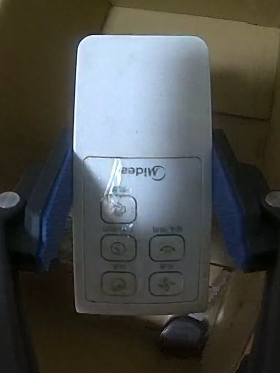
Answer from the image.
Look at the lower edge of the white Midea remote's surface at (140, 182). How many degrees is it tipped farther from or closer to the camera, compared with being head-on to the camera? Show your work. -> Normal (right, down, forward): (0.00, 0.11, -0.99)
Result: 6 degrees farther from the camera
